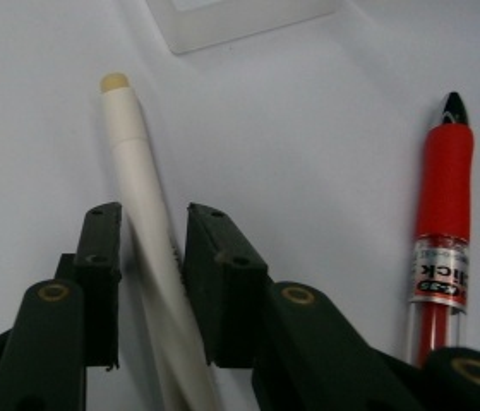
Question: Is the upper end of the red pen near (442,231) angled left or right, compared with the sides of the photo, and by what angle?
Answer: Right by 4°.

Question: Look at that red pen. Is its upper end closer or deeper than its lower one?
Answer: Deeper.

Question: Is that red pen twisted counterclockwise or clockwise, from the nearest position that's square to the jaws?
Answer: Clockwise.

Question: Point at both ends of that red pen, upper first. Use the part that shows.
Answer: (453,93) and (432,369)

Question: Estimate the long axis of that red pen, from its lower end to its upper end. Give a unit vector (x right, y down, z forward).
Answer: [0.23, -0.89, 0.40]

